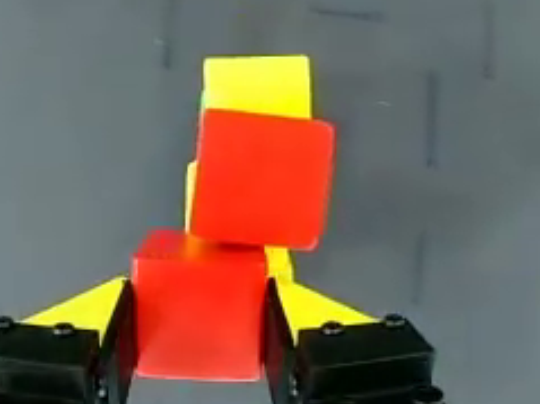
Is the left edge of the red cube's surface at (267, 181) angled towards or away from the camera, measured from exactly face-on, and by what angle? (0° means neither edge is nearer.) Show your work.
Normal (right, down, forward): [0.09, 0.20, -0.98]
Result: Towards the camera by 5°.
